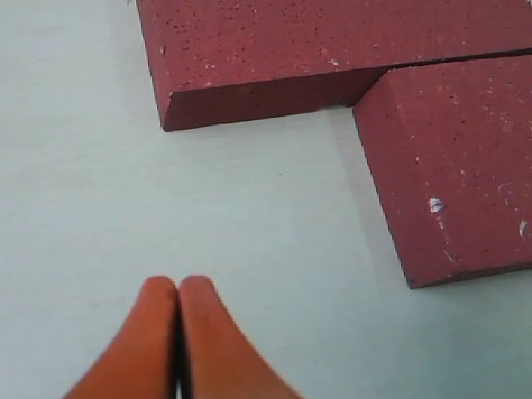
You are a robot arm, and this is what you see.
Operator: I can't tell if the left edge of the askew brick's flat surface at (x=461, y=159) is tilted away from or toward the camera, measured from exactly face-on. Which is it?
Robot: toward
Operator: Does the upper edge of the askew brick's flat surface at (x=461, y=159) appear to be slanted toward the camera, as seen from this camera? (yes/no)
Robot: no
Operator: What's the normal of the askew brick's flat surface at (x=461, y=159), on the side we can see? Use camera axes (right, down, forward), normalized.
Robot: x=0.22, y=-0.32, z=-0.92
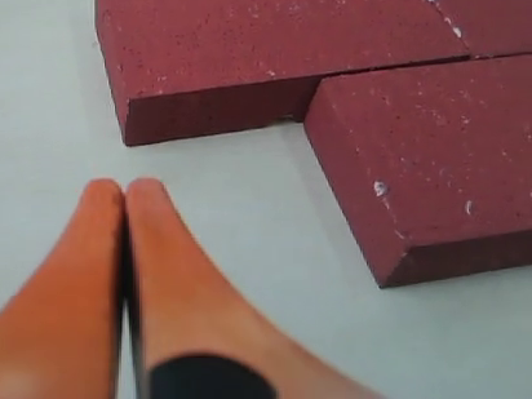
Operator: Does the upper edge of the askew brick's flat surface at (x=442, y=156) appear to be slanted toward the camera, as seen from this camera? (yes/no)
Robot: no
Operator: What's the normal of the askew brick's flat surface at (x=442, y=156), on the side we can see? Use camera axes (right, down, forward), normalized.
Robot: x=0.20, y=-0.51, z=-0.84
